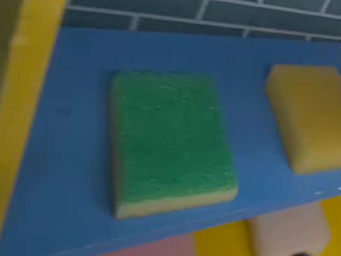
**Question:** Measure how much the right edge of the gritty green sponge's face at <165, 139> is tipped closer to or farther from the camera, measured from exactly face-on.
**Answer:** 12 deg farther

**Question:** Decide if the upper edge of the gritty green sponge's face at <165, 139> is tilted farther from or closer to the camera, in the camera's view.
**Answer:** farther

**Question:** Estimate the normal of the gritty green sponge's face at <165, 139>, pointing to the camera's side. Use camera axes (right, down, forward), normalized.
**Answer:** x=0.17, y=-0.64, z=-0.75

